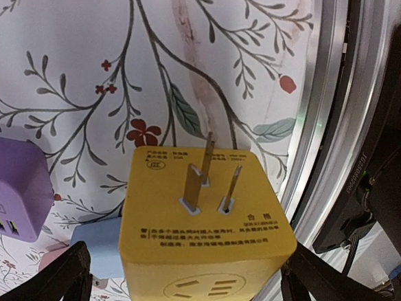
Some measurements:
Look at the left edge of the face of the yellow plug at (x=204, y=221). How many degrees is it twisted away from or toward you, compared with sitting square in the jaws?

6° toward

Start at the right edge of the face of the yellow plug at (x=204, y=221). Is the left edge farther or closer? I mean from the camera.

Closer

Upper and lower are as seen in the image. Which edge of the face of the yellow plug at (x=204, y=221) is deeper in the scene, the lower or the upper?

Upper

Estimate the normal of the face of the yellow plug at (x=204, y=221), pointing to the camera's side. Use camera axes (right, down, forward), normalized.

x=0.13, y=-0.80, z=-0.59

